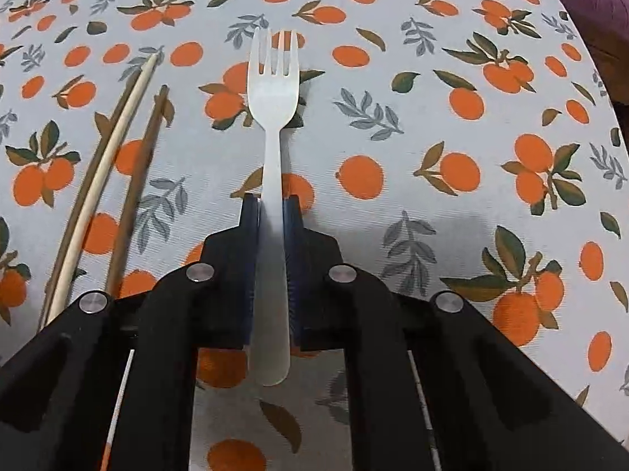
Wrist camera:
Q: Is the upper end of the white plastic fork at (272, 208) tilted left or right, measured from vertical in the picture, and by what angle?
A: 1 degree right.
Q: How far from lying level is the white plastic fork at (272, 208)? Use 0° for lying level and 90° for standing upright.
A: 1 degree.
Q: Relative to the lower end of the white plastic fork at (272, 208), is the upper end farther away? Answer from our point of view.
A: Yep.
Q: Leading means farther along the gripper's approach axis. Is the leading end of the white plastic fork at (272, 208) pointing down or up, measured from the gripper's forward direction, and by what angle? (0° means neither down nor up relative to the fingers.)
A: 39 degrees up.
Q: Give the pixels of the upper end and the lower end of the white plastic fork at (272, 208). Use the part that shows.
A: (275, 29) and (268, 385)
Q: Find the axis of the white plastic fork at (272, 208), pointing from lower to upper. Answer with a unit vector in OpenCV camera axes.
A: [-0.04, -0.96, 0.29]
